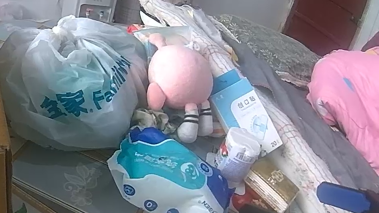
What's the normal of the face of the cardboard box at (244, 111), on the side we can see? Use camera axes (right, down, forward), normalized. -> [0.17, -0.30, -0.94]
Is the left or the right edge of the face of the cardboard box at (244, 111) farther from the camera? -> Right.
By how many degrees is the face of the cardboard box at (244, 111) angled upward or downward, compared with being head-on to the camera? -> 18 degrees up.
